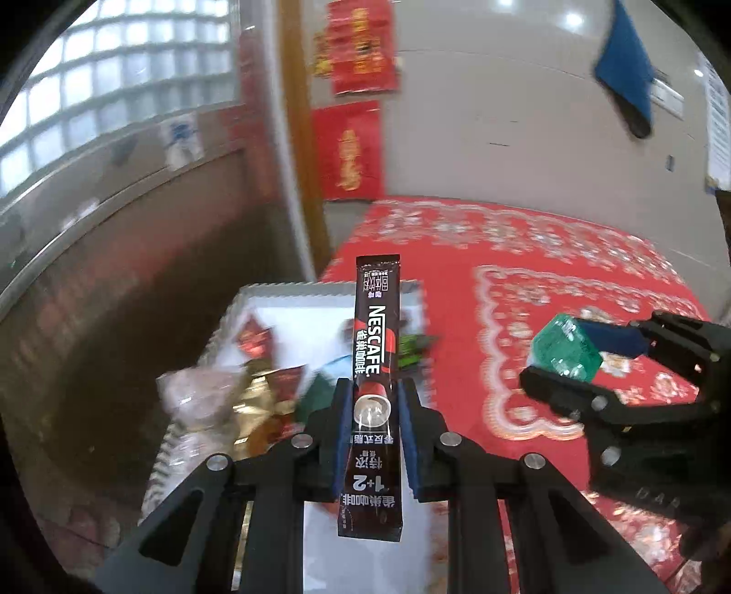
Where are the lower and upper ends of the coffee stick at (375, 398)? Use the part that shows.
(370, 541) and (379, 253)

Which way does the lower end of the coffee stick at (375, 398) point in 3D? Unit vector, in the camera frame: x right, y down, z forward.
(-0.05, 0.76, -0.65)

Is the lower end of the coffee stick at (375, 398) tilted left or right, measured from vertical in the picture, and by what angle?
2 degrees left

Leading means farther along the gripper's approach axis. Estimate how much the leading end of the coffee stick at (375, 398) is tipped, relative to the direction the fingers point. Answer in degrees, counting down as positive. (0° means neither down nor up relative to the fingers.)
-37

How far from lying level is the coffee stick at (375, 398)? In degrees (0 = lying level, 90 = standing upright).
10 degrees

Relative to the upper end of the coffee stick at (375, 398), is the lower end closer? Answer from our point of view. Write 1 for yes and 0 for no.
1

